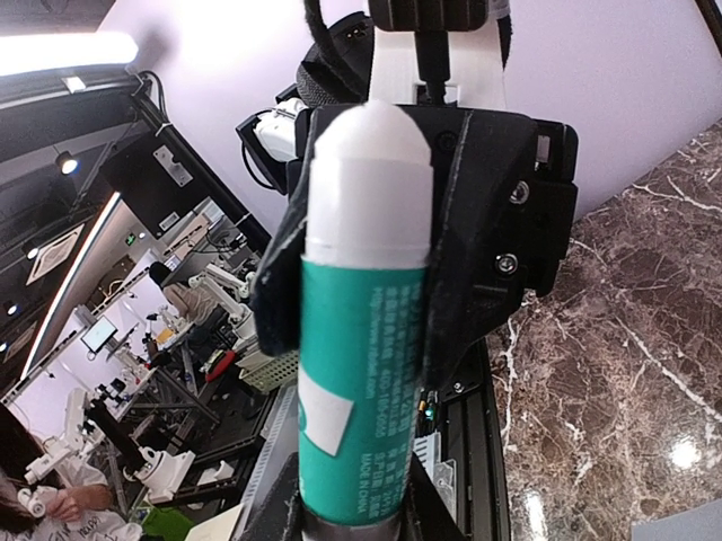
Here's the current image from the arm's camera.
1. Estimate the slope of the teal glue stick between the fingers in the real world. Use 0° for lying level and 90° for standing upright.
49 degrees
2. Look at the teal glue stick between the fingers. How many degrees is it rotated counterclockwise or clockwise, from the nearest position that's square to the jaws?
2 degrees clockwise
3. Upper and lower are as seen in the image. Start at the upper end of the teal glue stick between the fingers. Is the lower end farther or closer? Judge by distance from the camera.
farther
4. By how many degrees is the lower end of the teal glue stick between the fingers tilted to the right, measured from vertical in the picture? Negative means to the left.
-2
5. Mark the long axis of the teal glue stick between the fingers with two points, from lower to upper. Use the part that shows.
(352, 526) and (367, 101)
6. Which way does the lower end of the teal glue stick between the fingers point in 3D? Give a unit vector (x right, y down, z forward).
x=-0.03, y=0.97, z=0.23
